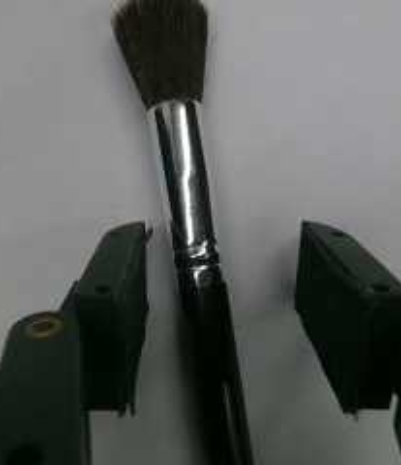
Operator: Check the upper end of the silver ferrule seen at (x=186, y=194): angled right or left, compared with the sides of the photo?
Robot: Left
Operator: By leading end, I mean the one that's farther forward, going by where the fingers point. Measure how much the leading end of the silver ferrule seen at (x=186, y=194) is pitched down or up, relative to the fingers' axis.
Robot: 66 degrees up
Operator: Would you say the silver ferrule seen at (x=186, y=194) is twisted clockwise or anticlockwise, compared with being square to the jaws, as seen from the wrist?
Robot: Anticlockwise
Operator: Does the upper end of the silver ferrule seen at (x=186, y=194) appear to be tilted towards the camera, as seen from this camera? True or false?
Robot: False
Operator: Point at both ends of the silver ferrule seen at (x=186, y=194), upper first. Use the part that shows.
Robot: (x=170, y=101) and (x=201, y=285)
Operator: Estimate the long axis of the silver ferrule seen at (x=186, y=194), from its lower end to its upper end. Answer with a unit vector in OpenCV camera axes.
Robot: x=-0.17, y=-0.98, z=0.10
